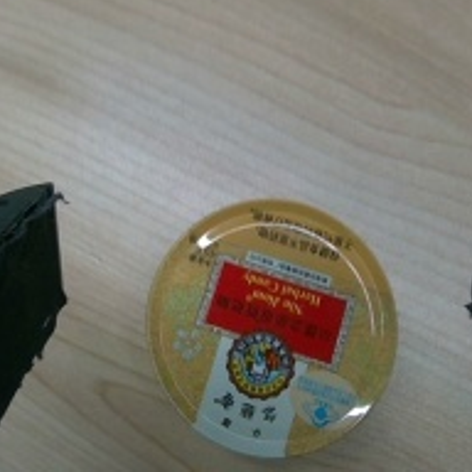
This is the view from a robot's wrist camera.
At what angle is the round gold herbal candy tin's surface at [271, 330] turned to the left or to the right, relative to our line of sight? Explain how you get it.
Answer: Normal (right, down, forward): [0.02, -0.13, -0.99]
Result: 5 degrees right
